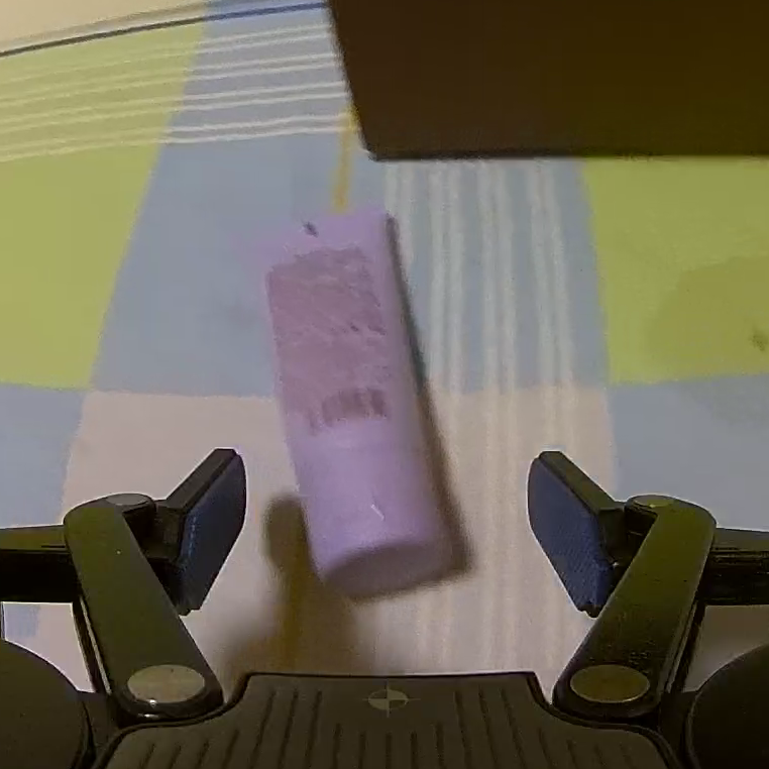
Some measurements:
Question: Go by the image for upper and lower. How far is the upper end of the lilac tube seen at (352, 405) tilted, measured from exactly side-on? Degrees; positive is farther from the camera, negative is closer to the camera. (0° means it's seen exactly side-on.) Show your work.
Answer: Ends: upper (321, 217); lower (385, 592)
Axis, lower to upper (right, down, forward): [-0.16, -0.74, 0.65]
Result: 43

